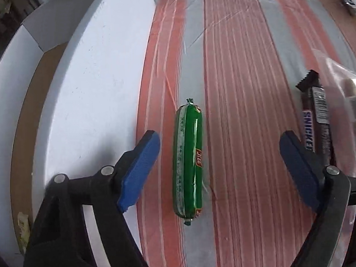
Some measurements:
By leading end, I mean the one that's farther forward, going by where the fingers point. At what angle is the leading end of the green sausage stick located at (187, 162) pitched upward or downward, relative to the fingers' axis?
Up by 43 degrees.
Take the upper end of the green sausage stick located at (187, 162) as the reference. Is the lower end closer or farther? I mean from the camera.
Closer.
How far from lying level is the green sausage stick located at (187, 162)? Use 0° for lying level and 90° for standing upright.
0 degrees.
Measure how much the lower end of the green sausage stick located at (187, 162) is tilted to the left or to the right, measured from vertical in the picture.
Left by 1 degree.
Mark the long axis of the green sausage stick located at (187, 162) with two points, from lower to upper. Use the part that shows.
(187, 225) and (190, 98)
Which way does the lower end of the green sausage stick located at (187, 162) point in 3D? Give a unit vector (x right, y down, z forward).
(-0.07, 0.96, -0.28)
